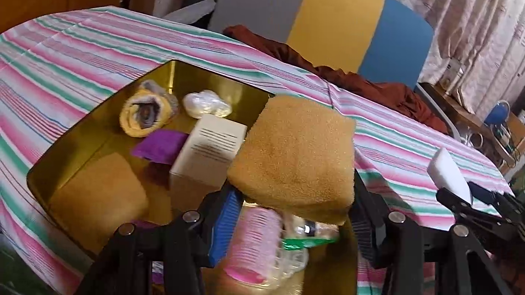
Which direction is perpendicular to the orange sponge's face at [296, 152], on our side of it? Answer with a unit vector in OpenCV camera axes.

x=-0.03, y=-0.59, z=-0.80

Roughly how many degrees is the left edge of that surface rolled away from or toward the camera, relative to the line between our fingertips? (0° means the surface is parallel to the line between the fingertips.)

3 degrees toward.

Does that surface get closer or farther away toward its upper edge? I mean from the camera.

Farther away.

